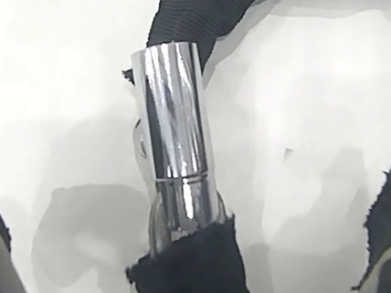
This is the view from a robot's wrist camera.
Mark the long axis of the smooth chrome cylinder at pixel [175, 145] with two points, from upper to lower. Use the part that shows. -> [163, 43] and [188, 249]
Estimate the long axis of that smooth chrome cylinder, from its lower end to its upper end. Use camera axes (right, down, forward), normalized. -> [-0.13, -0.99, 0.05]
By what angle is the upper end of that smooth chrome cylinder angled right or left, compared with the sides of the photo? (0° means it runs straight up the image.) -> Left by 7°
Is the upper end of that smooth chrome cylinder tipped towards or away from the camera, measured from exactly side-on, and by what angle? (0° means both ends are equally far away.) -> Away from the camera by 4°
